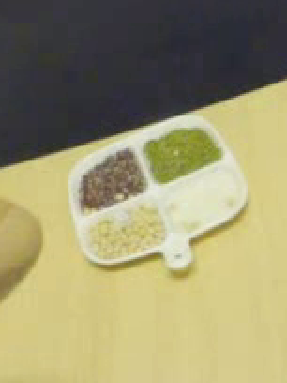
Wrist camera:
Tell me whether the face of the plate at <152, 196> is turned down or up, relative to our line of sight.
Up.

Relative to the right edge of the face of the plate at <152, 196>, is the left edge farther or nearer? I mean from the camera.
Farther.

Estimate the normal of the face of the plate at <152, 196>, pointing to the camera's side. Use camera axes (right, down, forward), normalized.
(-0.29, -0.63, -0.72)

